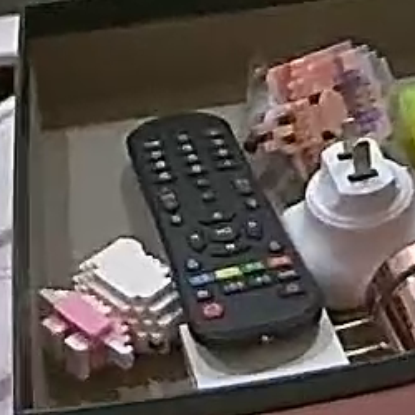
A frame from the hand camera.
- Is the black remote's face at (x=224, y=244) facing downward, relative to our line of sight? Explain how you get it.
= Normal (right, down, forward): [-0.10, -0.82, -0.57]
Result: No.
